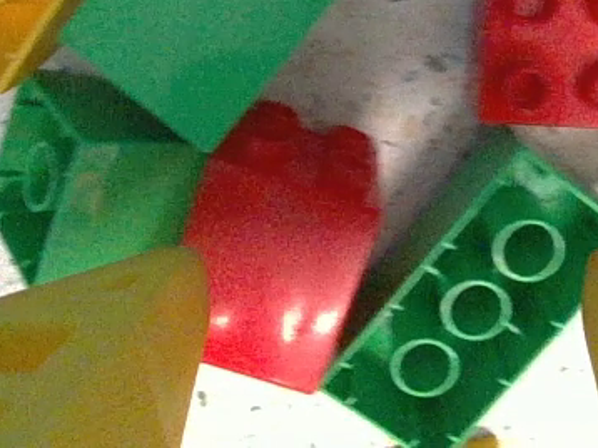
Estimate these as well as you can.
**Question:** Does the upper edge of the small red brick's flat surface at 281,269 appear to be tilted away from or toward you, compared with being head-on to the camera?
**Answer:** toward

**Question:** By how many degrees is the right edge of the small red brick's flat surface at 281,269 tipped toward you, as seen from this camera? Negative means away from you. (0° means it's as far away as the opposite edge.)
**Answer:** 9

